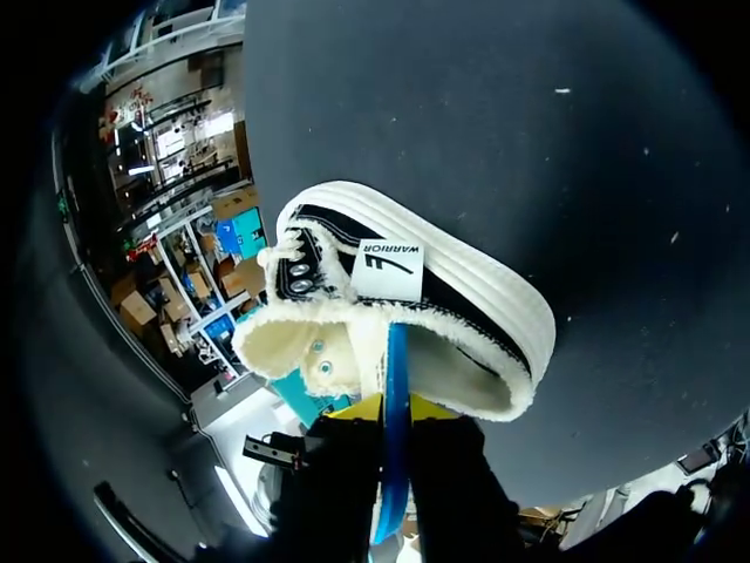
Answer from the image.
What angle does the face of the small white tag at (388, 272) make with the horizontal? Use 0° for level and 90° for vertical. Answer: 71 degrees
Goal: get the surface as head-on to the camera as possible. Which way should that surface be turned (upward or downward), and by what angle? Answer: Turn it 33 degrees downward
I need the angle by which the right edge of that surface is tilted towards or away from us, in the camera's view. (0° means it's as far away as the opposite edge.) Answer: 9 degrees towards us
